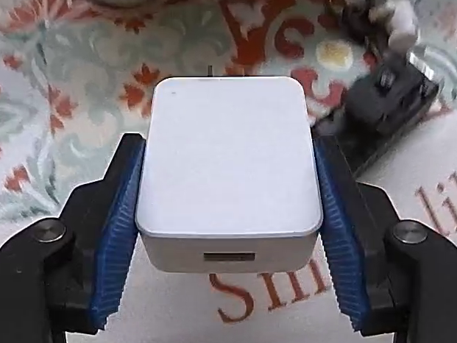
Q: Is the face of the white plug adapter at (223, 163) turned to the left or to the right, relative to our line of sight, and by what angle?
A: left by 2 degrees
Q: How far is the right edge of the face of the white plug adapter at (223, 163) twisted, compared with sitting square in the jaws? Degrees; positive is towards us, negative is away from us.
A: 2
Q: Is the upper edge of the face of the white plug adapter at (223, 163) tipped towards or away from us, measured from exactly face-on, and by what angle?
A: away by 30 degrees
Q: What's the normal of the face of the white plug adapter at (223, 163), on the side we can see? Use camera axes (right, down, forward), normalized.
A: x=-0.02, y=-0.49, z=-0.87
